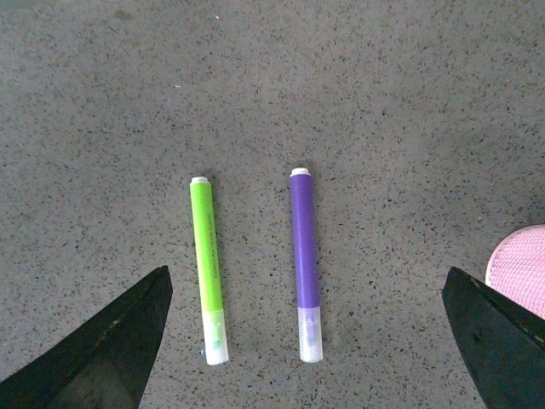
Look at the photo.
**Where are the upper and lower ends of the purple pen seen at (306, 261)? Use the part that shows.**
(300, 168) and (312, 362)

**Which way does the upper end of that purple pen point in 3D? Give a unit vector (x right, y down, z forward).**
[-0.05, -0.99, 0.15]

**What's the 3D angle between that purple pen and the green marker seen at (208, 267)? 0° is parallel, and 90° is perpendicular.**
4 degrees.

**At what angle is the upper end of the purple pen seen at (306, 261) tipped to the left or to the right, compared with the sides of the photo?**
4 degrees to the left.

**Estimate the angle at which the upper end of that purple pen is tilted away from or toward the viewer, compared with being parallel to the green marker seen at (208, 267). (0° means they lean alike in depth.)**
0 degrees.

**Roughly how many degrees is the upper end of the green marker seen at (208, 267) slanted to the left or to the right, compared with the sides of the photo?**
5 degrees to the left.

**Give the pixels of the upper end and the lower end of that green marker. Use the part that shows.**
(200, 177) and (217, 364)

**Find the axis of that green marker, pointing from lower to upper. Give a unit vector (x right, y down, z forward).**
[-0.12, -0.98, 0.16]

